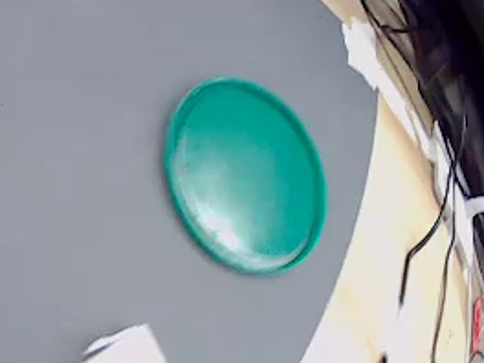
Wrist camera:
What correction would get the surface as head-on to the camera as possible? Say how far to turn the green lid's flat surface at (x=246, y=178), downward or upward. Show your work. Normal (right, down, forward): (0.46, -0.28, -0.84)
Result: turn it 19° downward
